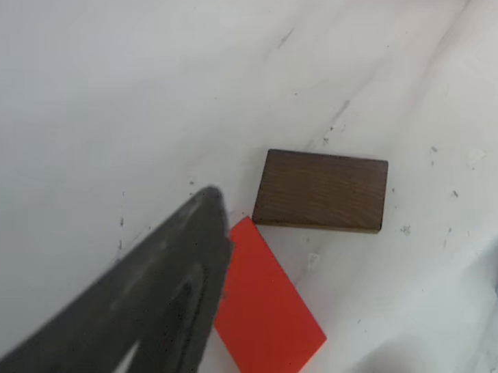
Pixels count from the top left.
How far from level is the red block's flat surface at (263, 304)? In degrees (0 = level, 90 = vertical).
1°

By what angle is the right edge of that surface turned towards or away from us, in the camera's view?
towards us by 4°

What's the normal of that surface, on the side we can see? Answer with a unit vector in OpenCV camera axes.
(-0.11, -0.18, -0.98)

